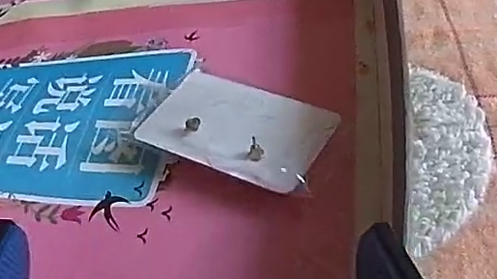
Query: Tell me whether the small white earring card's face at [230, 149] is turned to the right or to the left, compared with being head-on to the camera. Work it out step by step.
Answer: Normal (right, down, forward): (-0.18, -0.62, -0.76)
Result: to the left
